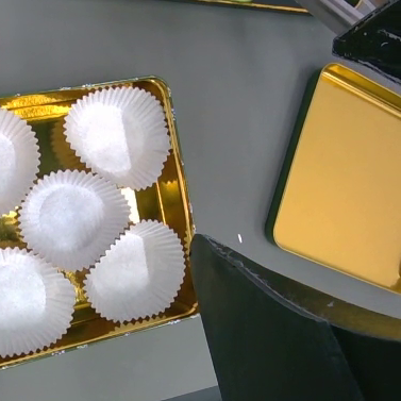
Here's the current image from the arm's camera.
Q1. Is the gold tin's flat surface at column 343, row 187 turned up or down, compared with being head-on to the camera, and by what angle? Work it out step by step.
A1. Normal (right, down, forward): x=0.51, y=-0.01, z=-0.86
Result: 3° up

